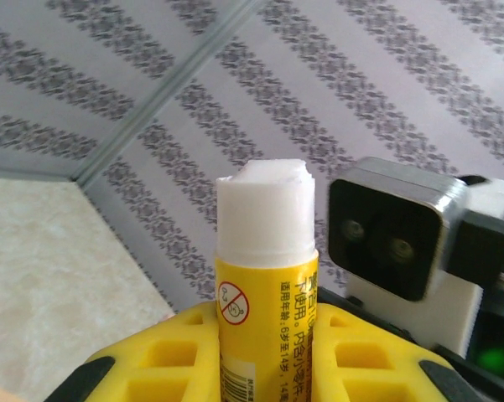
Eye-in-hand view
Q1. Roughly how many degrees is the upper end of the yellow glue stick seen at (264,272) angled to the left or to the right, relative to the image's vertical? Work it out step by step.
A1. Ends: upper (261,159); lower (267,401)
Result: Left by 1 degree.

